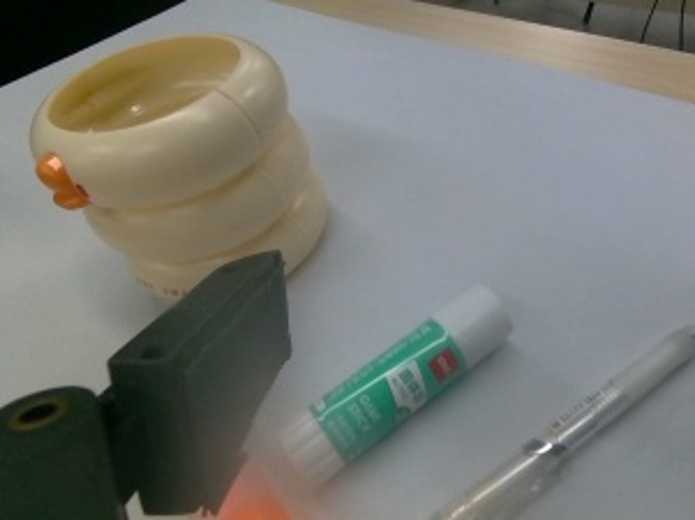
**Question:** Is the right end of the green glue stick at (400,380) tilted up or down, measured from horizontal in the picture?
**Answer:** Up

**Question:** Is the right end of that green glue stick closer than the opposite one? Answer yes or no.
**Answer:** No

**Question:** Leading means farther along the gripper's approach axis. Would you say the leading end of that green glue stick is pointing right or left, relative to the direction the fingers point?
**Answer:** Right

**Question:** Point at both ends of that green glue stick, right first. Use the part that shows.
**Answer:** (501,301) and (288,468)

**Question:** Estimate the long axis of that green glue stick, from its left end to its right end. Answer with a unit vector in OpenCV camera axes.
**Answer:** [0.82, -0.54, 0.19]

